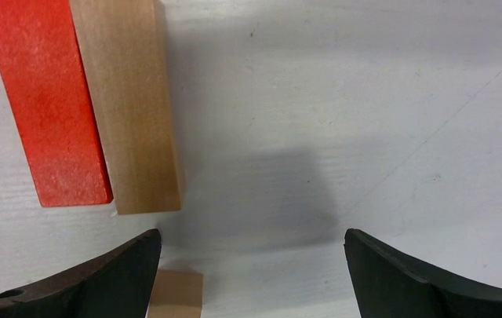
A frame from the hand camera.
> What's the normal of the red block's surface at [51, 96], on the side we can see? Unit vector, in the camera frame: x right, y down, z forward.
(0.14, 0.27, -0.95)
